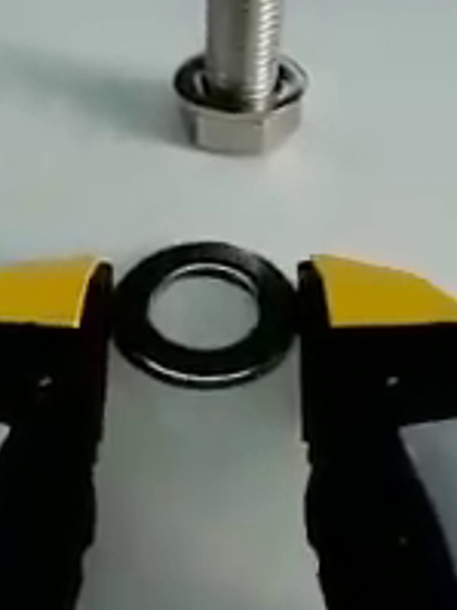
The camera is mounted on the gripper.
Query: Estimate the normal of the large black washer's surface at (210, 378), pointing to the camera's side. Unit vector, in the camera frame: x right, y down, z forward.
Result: [0.04, -0.56, -0.83]
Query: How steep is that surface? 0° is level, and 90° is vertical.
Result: 5 degrees
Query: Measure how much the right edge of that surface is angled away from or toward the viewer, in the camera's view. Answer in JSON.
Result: {"direction": "away", "degrees": 2}
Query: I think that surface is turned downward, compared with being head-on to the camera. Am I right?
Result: nope
